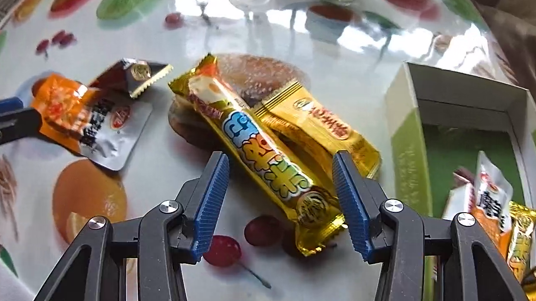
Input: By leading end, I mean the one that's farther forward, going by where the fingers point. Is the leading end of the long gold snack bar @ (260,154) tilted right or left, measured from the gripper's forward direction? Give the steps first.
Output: Ends: upper (187,69); lower (339,233)
Axis, lower to upper (right, down, forward): (-0.66, -0.71, 0.25)
Fingers: (0.04, -0.47, 0.88)
Result: Left.
